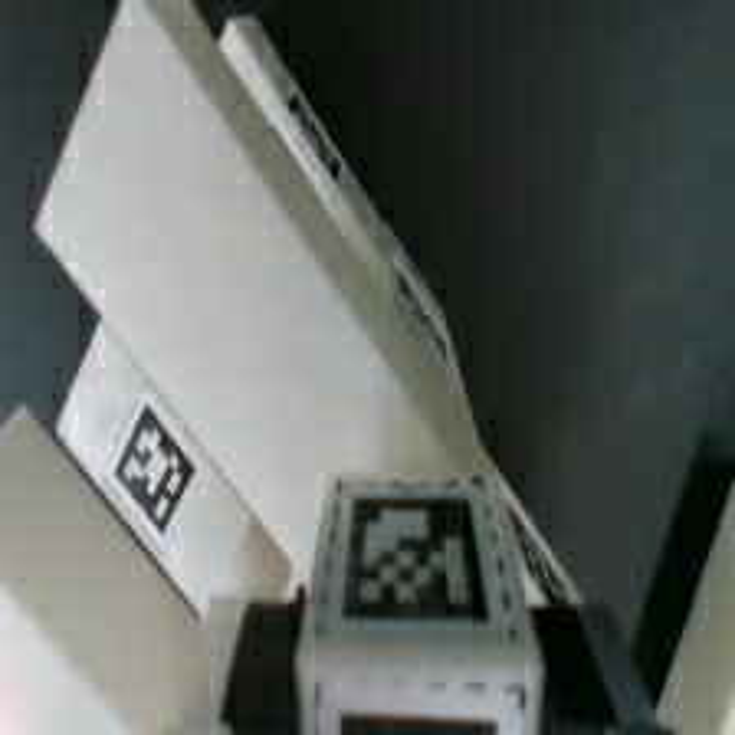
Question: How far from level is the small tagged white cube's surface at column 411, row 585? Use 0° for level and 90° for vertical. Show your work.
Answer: Normal (right, down, forward): x=-0.02, y=-0.93, z=-0.38
Up: x=0.01, y=0.31, z=-0.95
Result: 86 degrees

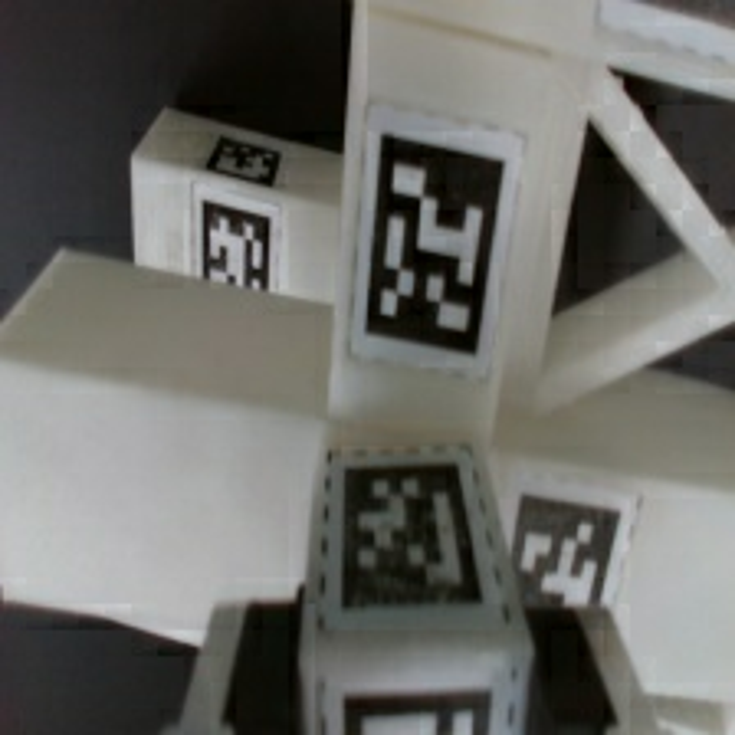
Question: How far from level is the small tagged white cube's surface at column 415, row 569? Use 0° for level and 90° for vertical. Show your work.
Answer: Normal (right, down, forward): x=0.03, y=-0.88, z=-0.47
Up: x=-0.01, y=0.49, z=-0.87
Result: 89 degrees

